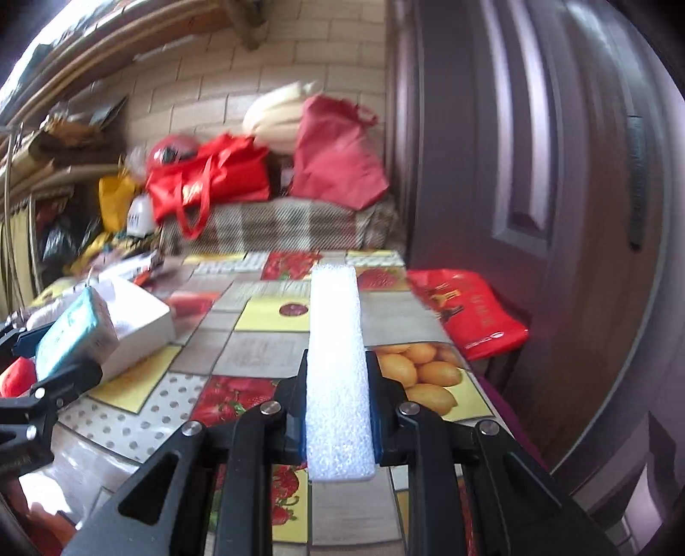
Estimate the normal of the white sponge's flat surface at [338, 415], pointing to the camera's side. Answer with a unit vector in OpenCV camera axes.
x=0.00, y=-0.70, z=-0.71
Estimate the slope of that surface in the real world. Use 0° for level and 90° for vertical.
25 degrees.
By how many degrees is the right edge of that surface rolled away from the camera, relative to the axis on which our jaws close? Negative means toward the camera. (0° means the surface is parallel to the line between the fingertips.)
-1
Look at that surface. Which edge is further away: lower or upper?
Upper.
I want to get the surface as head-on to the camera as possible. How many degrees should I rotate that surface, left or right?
Turn it right by 1 degree.
